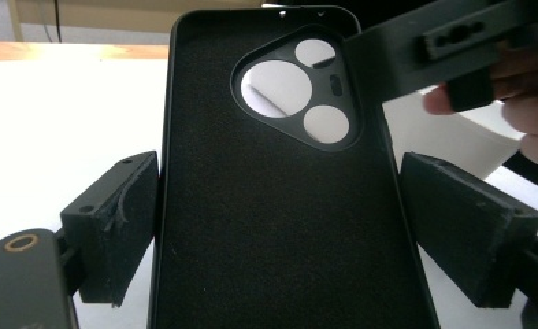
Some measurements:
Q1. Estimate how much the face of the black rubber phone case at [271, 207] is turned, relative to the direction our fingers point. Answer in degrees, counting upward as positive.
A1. 42

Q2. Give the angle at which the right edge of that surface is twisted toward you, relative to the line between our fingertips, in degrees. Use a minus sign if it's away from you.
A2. -1

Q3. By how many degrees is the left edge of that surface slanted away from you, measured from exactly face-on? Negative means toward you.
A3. -5

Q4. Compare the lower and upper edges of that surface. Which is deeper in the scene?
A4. The upper edge

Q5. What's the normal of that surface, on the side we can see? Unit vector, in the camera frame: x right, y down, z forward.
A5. [0.08, -0.42, -0.91]

